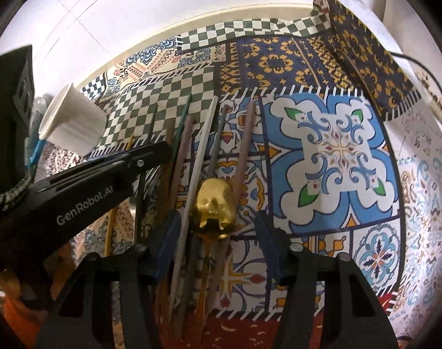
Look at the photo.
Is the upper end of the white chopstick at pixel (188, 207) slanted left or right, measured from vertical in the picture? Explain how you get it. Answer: Ends: upper (215, 95); lower (169, 318)
Result: right
